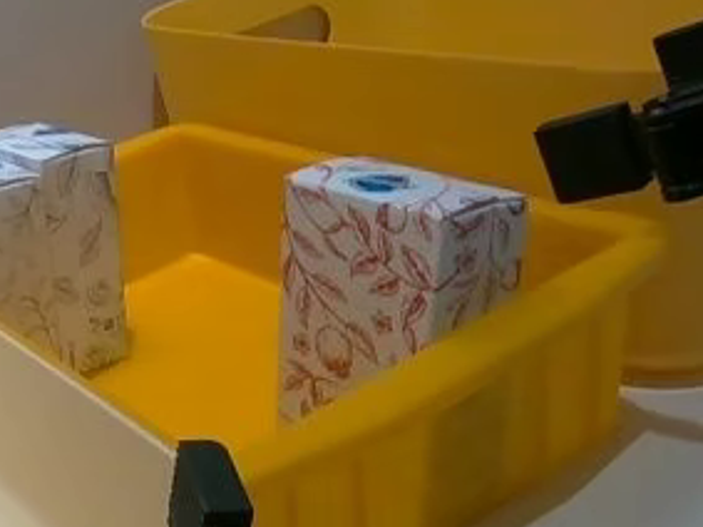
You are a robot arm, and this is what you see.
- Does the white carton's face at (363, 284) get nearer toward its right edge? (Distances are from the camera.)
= yes
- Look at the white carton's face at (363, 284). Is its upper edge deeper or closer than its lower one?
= closer
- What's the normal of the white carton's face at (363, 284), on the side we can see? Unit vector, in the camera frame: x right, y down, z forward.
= (-0.68, 0.26, -0.68)
